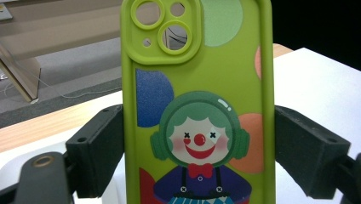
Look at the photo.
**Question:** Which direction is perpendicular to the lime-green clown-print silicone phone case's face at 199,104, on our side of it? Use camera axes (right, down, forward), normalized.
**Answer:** x=-0.05, y=0.01, z=-1.00

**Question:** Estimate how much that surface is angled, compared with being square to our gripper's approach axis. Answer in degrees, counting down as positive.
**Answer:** -17

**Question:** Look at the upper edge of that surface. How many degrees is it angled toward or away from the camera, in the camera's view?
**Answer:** 1 degree toward.

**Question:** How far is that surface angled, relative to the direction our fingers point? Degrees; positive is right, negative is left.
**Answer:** -3

